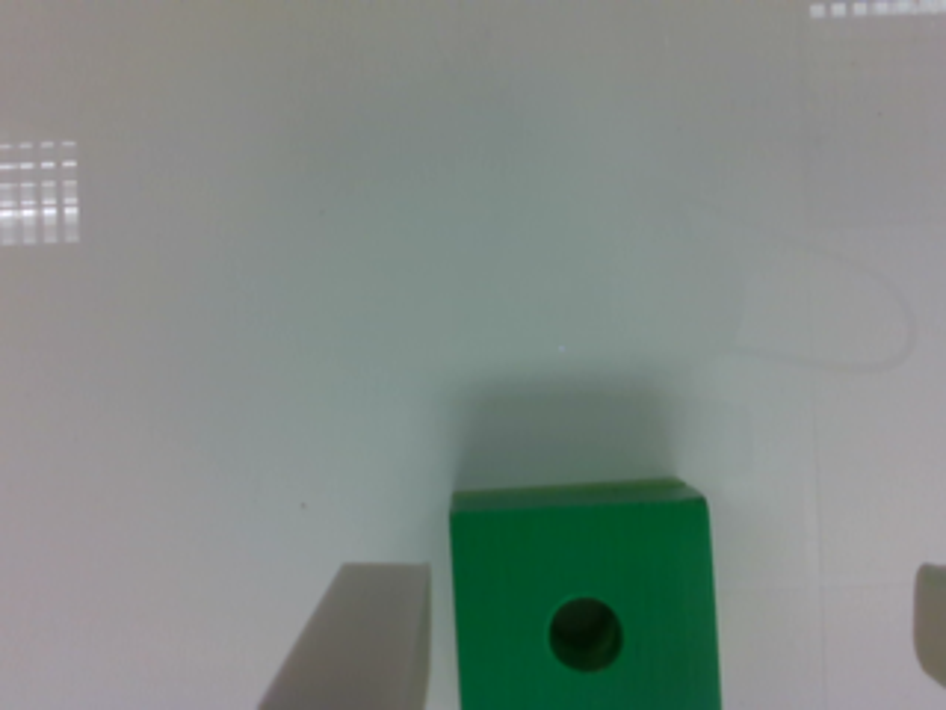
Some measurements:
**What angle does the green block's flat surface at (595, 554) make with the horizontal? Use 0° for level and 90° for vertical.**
1°

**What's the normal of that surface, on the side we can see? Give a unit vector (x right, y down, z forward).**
x=-0.01, y=0.01, z=-1.00

